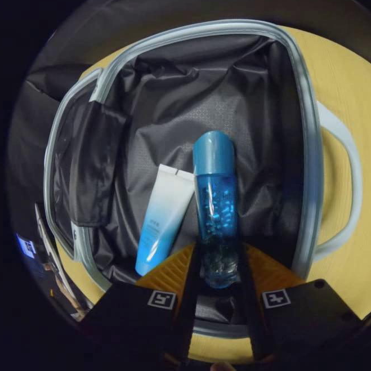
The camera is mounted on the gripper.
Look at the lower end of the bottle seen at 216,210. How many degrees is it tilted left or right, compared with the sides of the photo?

Right by 5°.

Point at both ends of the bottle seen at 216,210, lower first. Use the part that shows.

223,288 and 210,131

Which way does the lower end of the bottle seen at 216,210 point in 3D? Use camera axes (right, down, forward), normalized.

x=0.06, y=1.00, z=-0.03

